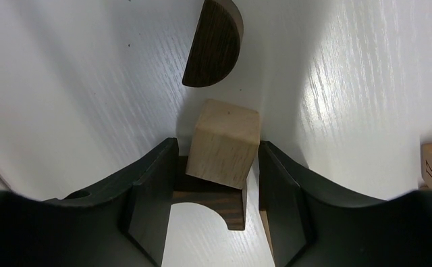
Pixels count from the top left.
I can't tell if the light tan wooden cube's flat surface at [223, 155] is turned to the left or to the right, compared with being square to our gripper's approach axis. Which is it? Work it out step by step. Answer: Normal (right, down, forward): [-0.19, 0.42, -0.89]
Fingers: [0.00, -0.81, 0.58]
Result: left
